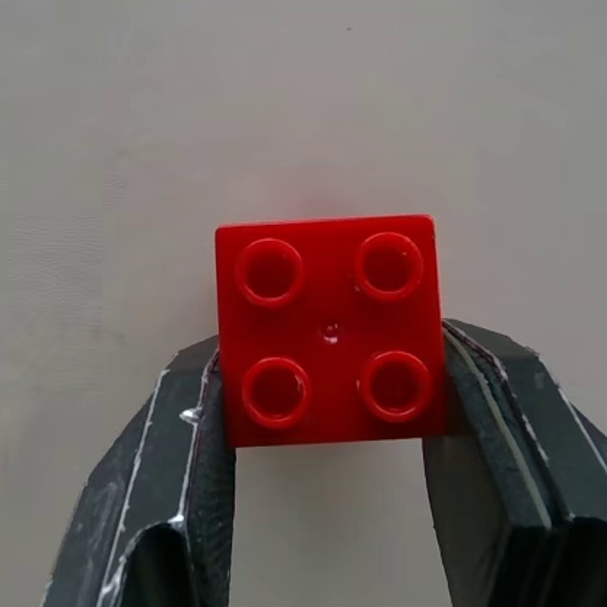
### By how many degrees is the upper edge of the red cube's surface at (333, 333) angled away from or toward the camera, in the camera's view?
Away from the camera by 1°

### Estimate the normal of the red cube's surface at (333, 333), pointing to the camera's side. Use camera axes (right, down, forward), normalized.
x=-0.03, y=-0.06, z=-1.00

